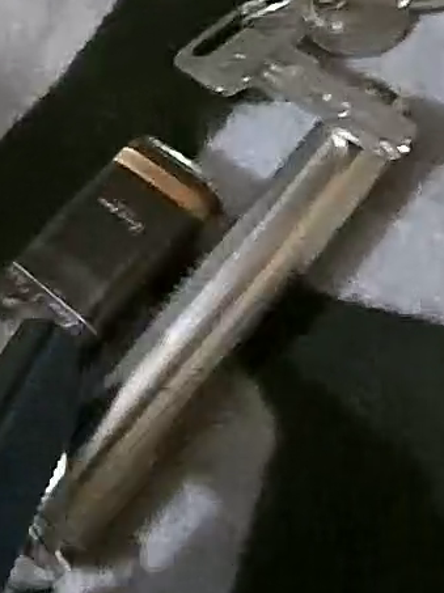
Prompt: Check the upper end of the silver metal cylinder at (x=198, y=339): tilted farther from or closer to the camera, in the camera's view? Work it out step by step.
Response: Ends: upper (x=350, y=132); lower (x=45, y=543)
Axis, lower to upper (right, down, forward): x=0.58, y=-0.78, z=0.23
Result: Farther.

